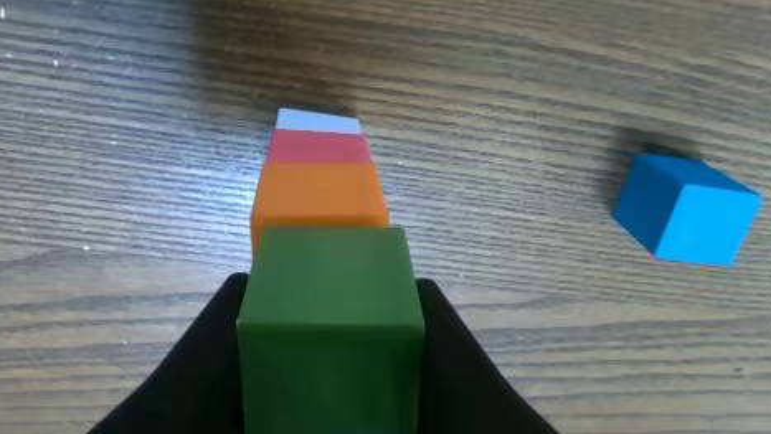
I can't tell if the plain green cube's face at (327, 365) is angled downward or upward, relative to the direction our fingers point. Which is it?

upward

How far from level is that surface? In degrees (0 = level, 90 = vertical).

3 deg

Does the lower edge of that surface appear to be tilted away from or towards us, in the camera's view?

away from us

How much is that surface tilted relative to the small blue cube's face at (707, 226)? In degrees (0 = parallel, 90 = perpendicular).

3 deg

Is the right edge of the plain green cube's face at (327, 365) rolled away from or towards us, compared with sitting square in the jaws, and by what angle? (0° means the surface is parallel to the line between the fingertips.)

2 deg away from us

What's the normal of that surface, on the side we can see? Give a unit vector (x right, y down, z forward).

(0.12, 0.41, -0.91)

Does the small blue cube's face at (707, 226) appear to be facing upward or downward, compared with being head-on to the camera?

downward

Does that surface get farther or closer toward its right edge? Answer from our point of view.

farther

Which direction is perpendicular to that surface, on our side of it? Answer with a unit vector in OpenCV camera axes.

(0.10, 0.44, -0.89)

